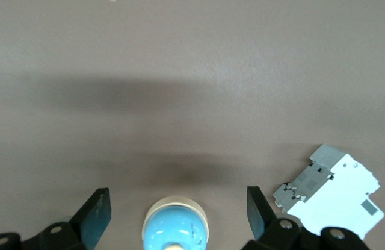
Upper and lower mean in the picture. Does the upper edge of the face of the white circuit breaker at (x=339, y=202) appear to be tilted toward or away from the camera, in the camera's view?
toward the camera

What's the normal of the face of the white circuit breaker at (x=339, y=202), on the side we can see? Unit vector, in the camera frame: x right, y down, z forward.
[0.02, 0.16, -0.99]

